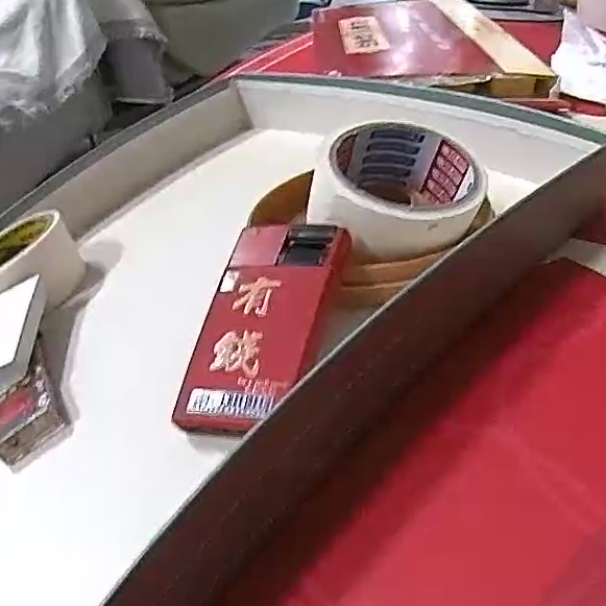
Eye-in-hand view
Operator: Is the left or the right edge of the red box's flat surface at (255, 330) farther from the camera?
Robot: Left.
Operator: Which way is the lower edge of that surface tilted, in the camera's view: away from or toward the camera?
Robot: Toward.
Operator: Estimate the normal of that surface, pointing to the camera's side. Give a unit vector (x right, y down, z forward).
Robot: [-0.23, -0.58, -0.79]
